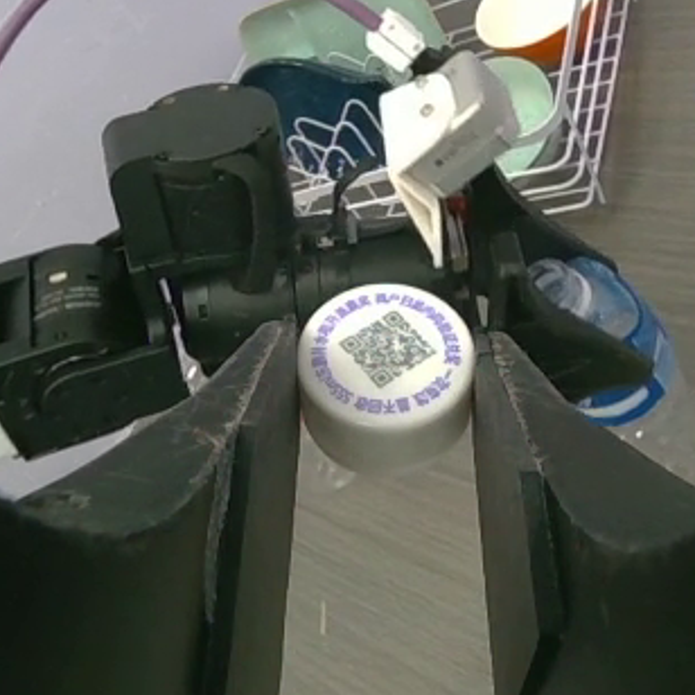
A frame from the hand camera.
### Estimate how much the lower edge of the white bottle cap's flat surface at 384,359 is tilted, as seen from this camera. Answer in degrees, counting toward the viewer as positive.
35

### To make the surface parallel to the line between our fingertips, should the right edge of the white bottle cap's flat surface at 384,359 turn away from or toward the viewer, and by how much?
turn it 2 degrees toward the viewer

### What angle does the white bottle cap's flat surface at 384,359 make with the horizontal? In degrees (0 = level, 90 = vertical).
34 degrees

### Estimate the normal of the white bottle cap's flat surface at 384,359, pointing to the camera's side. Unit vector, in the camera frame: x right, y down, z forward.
x=-0.01, y=-0.59, z=-0.81

